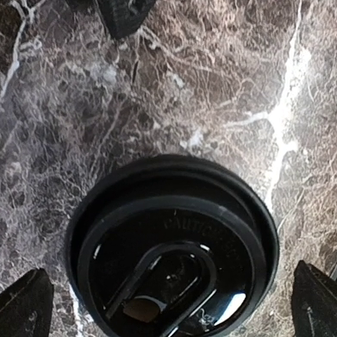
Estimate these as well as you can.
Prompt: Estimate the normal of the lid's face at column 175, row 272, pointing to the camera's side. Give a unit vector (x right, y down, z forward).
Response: [0.00, 0.29, -0.96]

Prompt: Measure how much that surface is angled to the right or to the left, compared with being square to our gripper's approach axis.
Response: 0 degrees

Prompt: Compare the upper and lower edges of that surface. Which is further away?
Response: the lower edge

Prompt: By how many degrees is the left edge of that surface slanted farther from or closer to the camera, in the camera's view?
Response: 2 degrees closer to the camera

